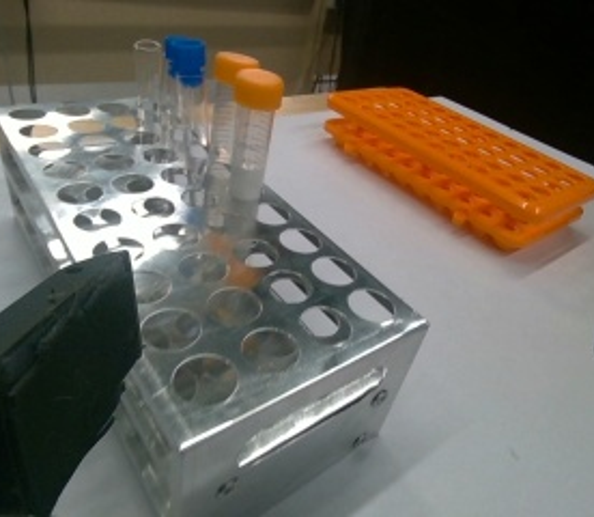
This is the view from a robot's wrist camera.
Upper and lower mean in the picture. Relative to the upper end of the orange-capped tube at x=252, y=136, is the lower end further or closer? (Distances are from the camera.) further
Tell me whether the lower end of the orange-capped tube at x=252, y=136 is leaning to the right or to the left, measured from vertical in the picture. left
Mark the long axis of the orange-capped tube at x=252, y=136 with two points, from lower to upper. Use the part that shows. x=243, y=200 and x=262, y=69
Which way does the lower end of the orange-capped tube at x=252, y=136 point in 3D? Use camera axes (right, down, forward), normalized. [-0.19, 0.73, 0.65]
